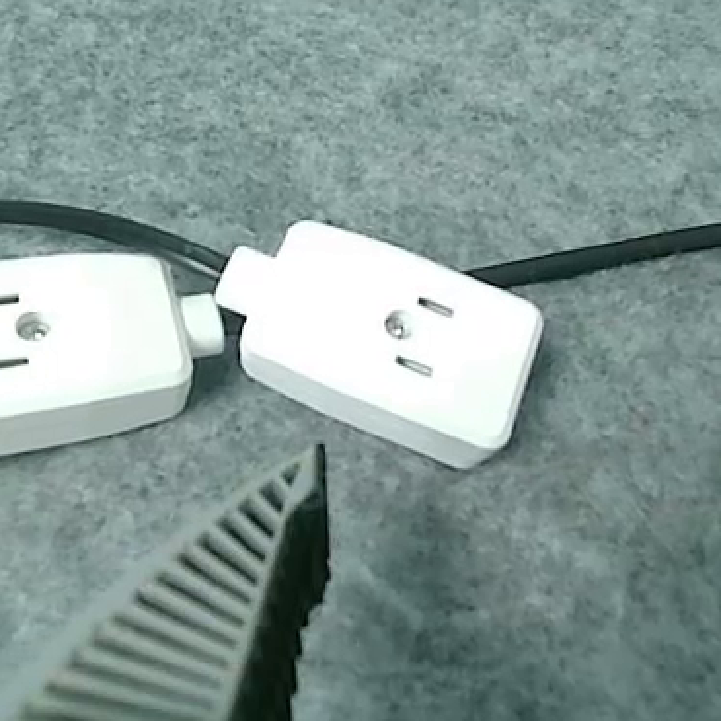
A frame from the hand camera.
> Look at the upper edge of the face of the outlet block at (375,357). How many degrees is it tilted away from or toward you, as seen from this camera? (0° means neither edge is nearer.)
16 deg away
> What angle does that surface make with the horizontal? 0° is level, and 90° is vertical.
3 deg
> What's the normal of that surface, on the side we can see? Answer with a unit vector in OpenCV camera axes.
x=0.01, y=-0.27, z=-0.96
